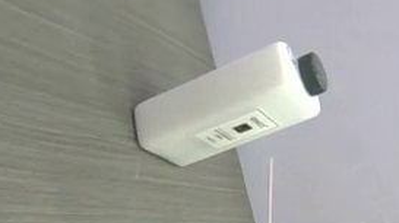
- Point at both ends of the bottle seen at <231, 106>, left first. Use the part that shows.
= <139, 143> and <324, 69>
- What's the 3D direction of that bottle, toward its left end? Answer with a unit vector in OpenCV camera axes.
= [-0.85, 0.35, 0.40]
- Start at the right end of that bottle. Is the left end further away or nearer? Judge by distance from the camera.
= further away
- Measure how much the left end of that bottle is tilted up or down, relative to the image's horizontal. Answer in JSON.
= {"direction": "down", "degrees": 22}
